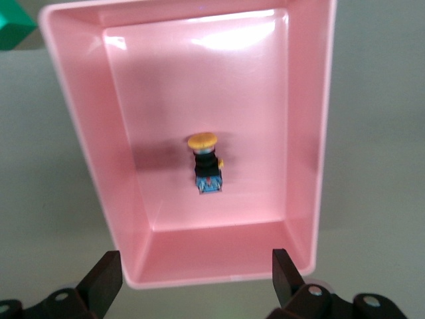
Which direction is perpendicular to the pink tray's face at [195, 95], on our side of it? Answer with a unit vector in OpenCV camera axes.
(-0.01, 0.42, -0.91)

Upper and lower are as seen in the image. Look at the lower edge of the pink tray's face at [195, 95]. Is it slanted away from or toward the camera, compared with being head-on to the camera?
away from the camera

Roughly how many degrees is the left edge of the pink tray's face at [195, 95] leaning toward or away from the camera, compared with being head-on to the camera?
away from the camera by 4°

